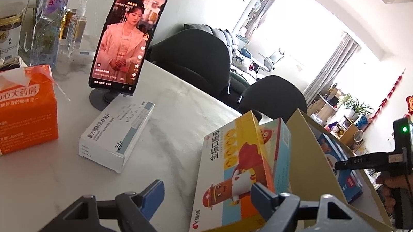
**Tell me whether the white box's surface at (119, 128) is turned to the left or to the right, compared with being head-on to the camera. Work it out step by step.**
Normal (right, down, forward): x=0.45, y=-0.77, z=-0.46
Result: to the right

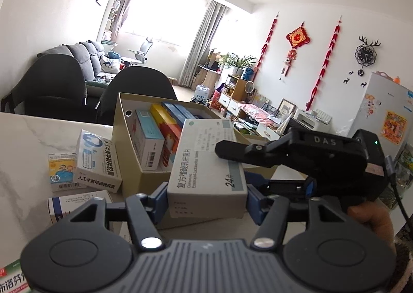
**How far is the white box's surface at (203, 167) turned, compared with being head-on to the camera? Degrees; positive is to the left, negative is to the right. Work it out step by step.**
Normal (right, down, forward): x=0.00, y=-0.82, z=-0.58
Result: 1

